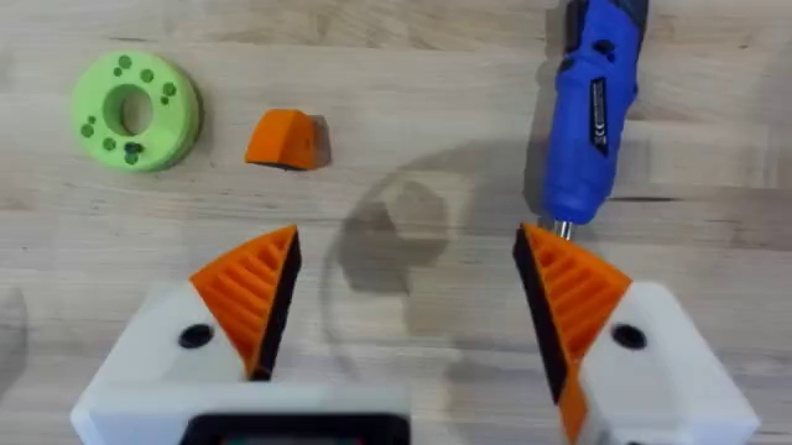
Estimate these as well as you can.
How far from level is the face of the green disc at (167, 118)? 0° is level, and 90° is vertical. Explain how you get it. Normal (right, down, forward): (-0.05, 0.07, -1.00)
Up: (-0.05, 0.06, -1.00)
Result: 0°
